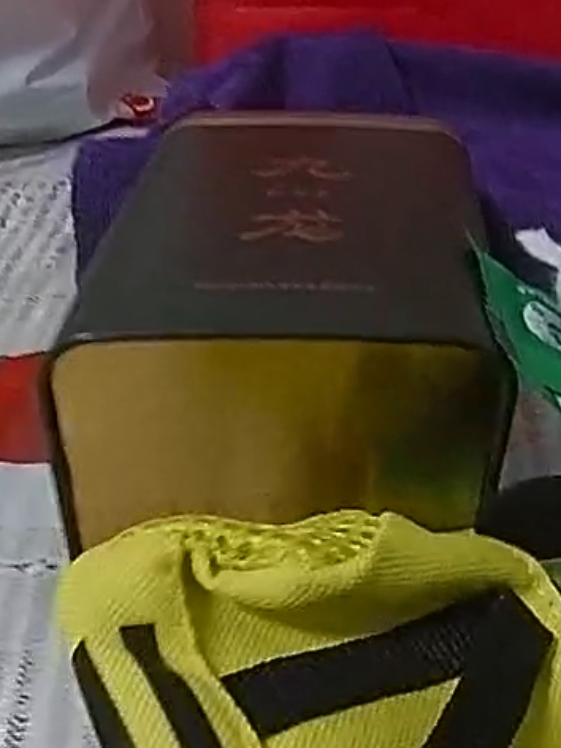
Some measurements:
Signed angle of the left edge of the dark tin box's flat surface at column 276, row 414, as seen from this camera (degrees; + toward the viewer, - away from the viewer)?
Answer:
-5
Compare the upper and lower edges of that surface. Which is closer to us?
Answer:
The upper edge.
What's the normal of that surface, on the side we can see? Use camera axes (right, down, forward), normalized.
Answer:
x=-0.07, y=0.55, z=-0.84
